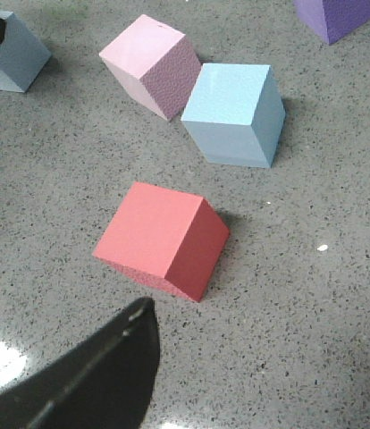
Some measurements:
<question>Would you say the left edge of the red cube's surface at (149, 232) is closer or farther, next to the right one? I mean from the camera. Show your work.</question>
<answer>Normal (right, down, forward): x=-0.39, y=-0.44, z=-0.81
Result: farther</answer>
